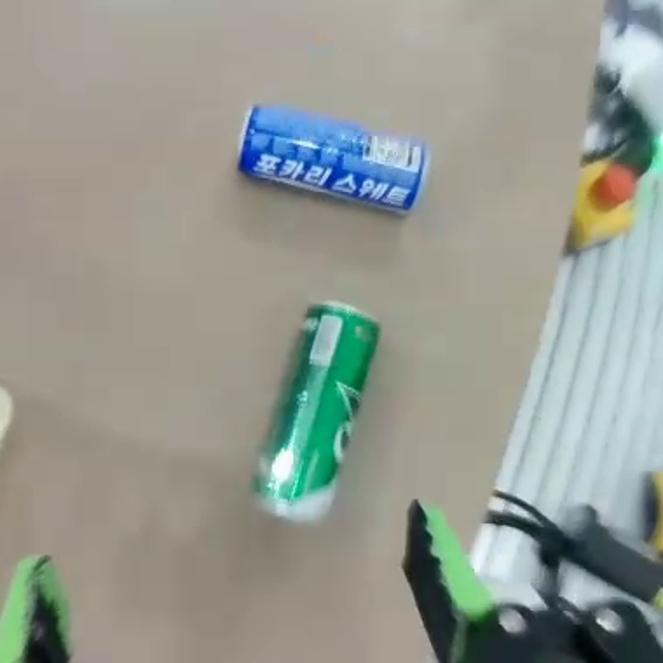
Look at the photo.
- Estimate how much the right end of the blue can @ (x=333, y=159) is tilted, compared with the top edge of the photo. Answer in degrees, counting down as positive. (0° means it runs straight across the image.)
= 15
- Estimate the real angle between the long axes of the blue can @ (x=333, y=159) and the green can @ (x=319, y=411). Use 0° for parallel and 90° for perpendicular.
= 86°.
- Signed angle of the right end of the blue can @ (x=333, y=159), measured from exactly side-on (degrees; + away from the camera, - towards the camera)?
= 4
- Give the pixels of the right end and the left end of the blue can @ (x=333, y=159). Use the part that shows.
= (x=423, y=185) and (x=241, y=136)
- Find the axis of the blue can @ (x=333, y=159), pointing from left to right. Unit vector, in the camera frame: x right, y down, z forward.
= (0.96, 0.24, 0.13)
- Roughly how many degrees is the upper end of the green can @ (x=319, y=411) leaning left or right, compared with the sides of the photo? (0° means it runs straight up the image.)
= Right by 17°.
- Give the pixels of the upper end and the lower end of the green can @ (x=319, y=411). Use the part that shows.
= (x=350, y=306) and (x=286, y=516)
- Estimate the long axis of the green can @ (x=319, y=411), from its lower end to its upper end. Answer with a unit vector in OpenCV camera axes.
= (0.28, -0.94, 0.21)
